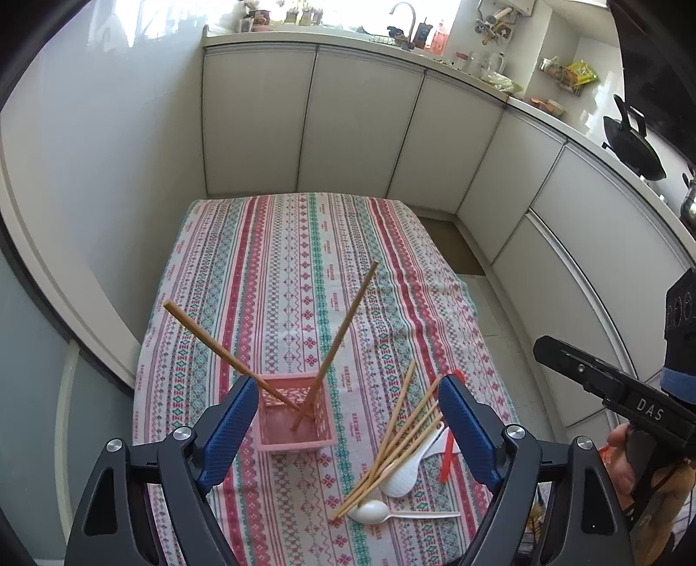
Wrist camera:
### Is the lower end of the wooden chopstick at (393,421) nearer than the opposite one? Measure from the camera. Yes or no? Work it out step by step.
Ends: lower (369,481); upper (413,359)
Axis, upper to lower (right, down, forward): (-0.38, 0.61, -0.69)
Result: yes

